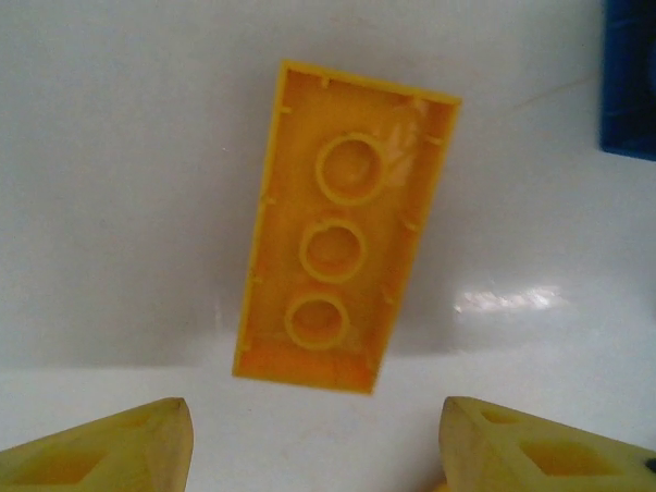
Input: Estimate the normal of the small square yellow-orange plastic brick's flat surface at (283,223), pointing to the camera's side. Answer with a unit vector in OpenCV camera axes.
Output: [0.09, 0.35, -0.93]
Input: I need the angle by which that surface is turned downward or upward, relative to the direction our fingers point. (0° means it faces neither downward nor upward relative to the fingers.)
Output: 3 degrees upward.
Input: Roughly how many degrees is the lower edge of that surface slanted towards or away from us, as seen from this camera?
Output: 18 degrees away from us.
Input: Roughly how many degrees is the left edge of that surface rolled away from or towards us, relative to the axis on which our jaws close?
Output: 3 degrees towards us.
